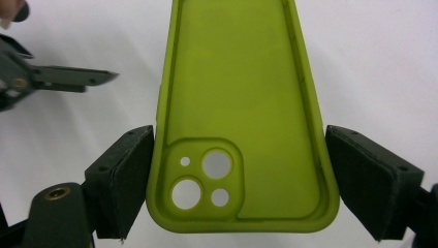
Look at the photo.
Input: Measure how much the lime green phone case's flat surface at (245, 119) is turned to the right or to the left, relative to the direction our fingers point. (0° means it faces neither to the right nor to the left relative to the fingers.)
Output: right by 1 degree
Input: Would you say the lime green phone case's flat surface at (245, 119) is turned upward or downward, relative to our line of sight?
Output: up
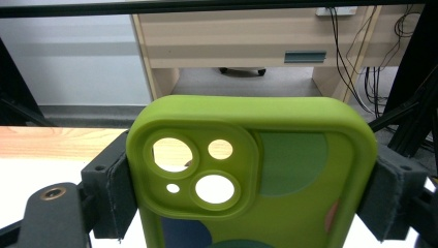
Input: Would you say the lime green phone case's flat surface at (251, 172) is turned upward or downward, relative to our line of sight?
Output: down
